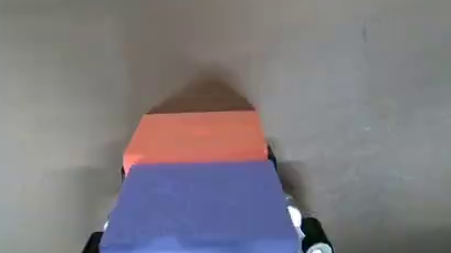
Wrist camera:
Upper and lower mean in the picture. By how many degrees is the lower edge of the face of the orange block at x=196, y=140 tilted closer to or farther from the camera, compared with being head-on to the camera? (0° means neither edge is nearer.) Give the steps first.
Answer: Normal (right, down, forward): x=0.00, y=-0.95, z=-0.32
Result: 70° closer to the camera
